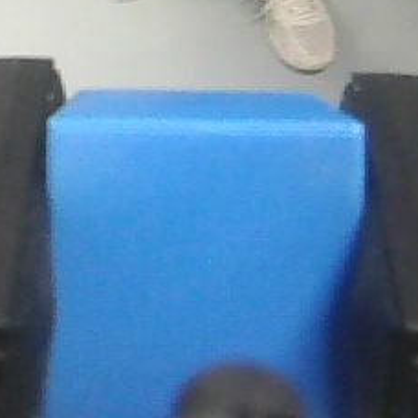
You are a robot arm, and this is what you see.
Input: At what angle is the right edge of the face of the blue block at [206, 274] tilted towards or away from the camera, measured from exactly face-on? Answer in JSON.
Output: {"direction": "away", "degrees": 2}
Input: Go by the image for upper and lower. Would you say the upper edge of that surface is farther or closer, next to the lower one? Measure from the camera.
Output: Closer
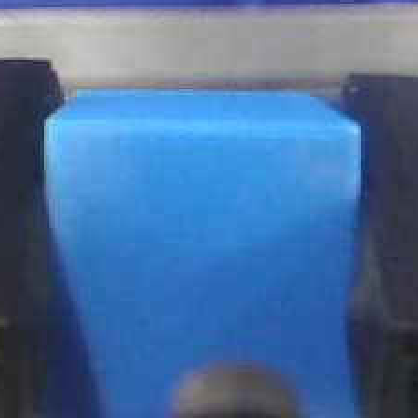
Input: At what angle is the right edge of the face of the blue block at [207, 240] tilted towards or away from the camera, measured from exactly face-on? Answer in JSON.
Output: {"direction": "away", "degrees": 6}
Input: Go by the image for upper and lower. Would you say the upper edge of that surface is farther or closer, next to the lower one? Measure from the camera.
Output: Closer
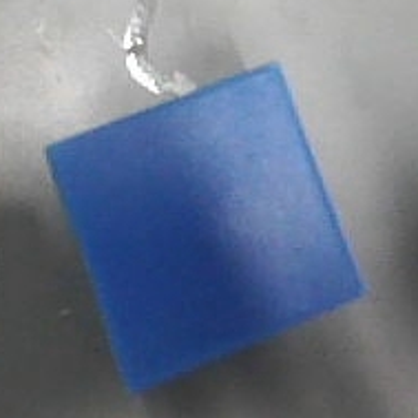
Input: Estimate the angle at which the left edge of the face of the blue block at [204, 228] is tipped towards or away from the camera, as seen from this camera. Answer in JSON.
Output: {"direction": "towards", "degrees": 5}
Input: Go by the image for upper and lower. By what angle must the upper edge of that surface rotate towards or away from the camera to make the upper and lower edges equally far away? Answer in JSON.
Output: {"turn": "away", "degrees": 2}
